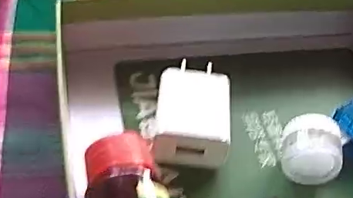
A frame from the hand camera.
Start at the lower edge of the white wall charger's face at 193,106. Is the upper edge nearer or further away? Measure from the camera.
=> Further away.
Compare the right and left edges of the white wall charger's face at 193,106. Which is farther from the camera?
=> The right edge.
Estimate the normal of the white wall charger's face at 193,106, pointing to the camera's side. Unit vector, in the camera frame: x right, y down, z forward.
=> [0.11, -0.69, -0.71]
